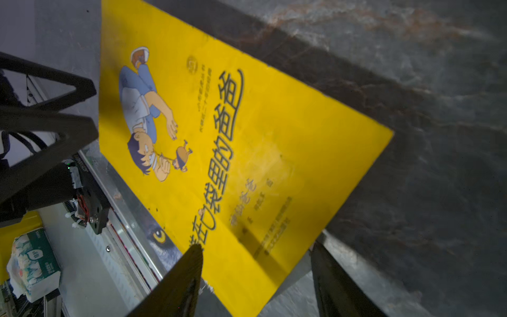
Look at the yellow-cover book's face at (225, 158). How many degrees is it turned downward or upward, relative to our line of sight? 15° downward
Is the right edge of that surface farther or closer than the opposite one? closer
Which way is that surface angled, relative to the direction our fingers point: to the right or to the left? to the left
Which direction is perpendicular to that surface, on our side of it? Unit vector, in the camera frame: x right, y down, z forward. (-0.51, 0.19, -0.84)
